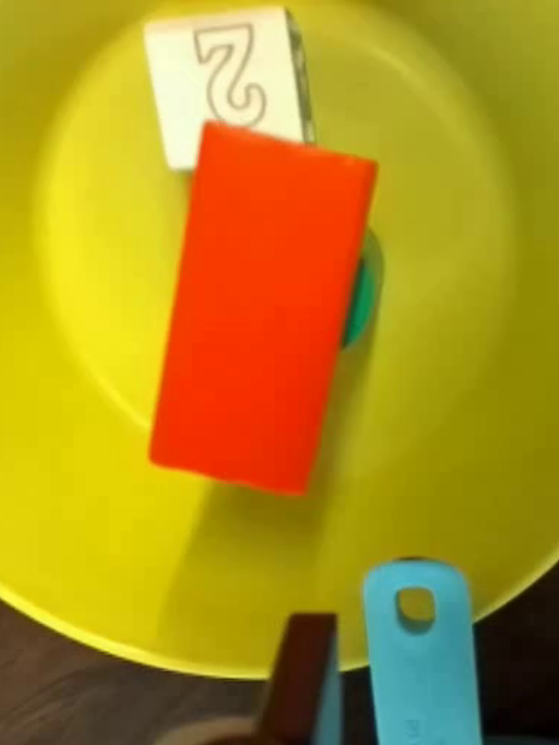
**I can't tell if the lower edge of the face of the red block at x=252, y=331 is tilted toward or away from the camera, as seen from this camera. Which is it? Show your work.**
Normal (right, down, forward): [-0.14, 0.18, -0.97]
Result: away

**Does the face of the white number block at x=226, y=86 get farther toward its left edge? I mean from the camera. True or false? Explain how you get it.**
Normal (right, down, forward): [-0.12, 0.12, -0.99]
Result: true

